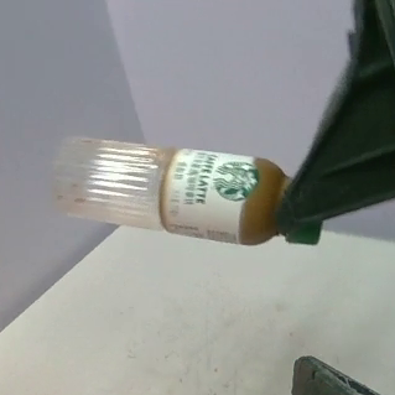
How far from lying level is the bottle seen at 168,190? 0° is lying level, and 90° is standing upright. 10 deg
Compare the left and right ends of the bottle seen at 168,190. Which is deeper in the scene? left
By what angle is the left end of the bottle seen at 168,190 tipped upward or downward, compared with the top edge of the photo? up by 8 deg
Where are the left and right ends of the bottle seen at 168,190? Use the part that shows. 54,174 and 283,207
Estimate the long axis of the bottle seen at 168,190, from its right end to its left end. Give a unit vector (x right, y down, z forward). x=-0.95, y=-0.14, z=0.29
